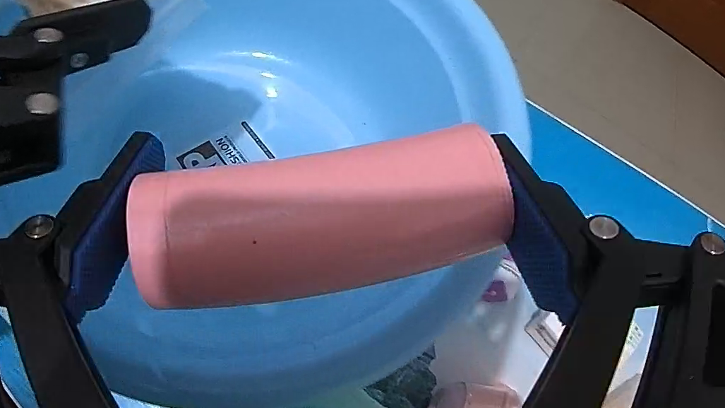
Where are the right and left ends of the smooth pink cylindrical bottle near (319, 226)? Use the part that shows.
(506, 173) and (128, 252)
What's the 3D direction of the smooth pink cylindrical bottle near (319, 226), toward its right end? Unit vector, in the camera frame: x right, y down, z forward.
[0.96, -0.23, 0.18]
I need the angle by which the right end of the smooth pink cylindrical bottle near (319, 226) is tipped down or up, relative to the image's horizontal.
12 degrees up.
